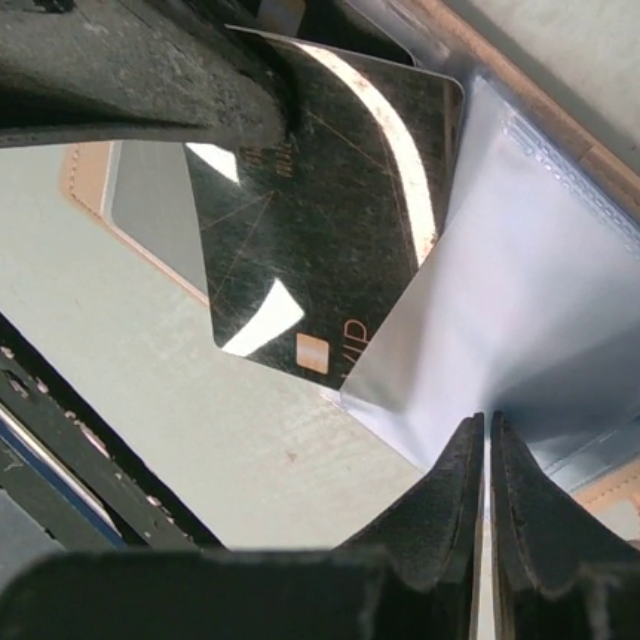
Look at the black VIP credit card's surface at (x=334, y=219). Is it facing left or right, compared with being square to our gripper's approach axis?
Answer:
Left
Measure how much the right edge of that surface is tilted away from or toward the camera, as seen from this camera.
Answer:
Toward by 31°
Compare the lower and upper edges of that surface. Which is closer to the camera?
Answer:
Upper
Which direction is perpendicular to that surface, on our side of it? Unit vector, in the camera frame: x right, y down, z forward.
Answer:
x=-0.47, y=0.57, z=-0.68
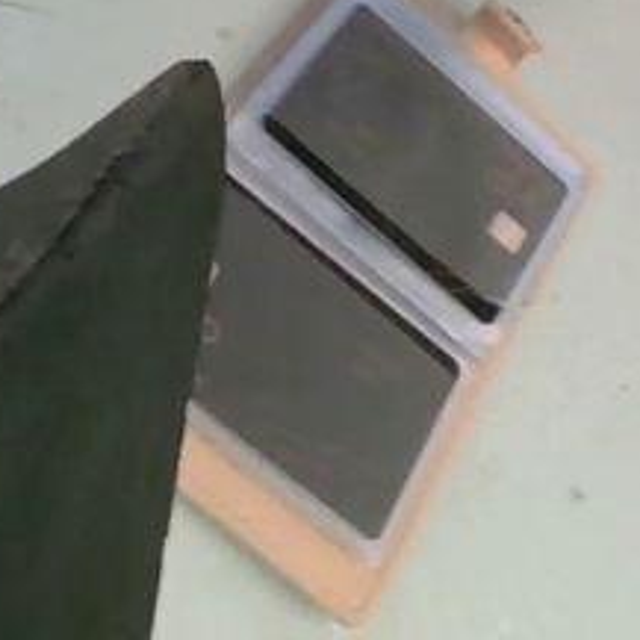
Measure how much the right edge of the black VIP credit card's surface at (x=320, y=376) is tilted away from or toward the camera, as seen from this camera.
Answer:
Away by 27°
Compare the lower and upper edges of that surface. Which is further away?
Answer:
Upper
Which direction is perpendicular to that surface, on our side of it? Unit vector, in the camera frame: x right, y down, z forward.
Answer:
x=0.44, y=-0.26, z=-0.86
